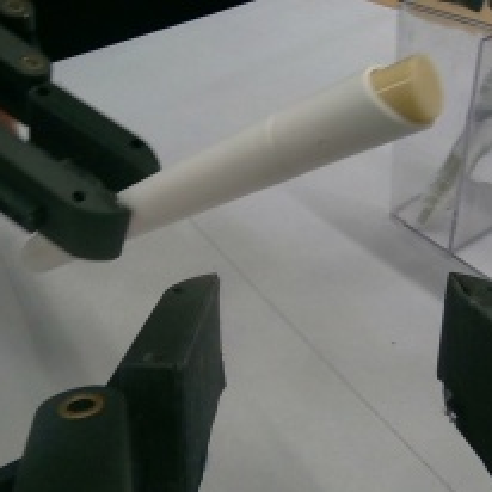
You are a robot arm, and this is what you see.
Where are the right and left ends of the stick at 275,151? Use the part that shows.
439,81 and 118,218
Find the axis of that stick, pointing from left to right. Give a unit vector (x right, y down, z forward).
[0.76, -0.24, -0.60]
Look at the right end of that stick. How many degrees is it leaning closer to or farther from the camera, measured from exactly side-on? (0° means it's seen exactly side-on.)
Closer by 34°
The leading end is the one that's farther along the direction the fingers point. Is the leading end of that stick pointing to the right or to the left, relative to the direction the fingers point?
Left
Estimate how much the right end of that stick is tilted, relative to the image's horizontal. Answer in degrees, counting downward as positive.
-23
